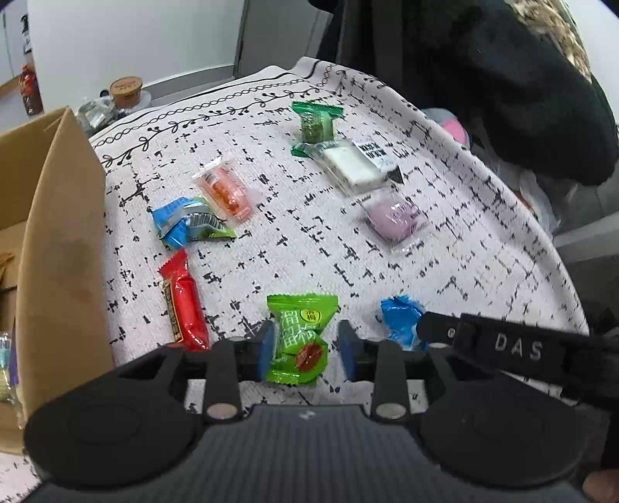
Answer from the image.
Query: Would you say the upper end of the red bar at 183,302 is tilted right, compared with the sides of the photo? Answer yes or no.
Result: no
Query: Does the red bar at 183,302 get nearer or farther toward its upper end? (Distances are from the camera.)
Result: farther
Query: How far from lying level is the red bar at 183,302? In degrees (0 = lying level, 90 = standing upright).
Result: 1°
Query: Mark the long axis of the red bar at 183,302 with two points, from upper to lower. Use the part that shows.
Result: 170,251 and 199,351
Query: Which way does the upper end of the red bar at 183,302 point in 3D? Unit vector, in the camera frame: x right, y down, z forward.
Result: [-0.41, -0.83, 0.37]
